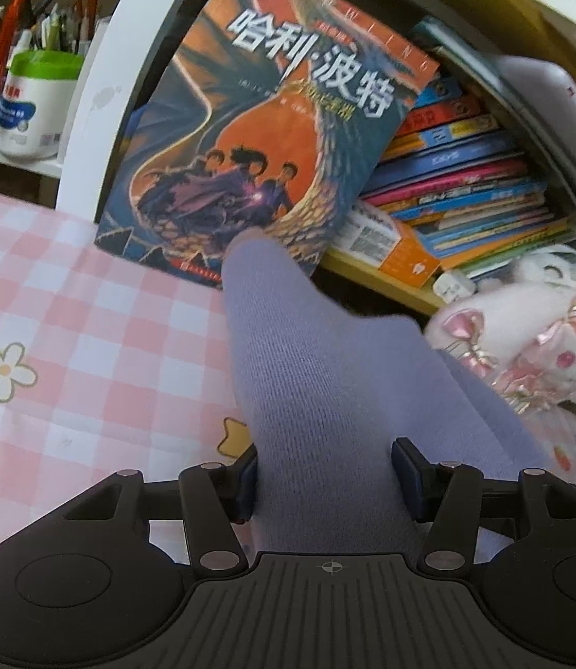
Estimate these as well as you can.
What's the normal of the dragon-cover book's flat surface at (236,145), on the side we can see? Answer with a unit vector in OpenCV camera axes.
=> (0.00, 0.46, -0.89)
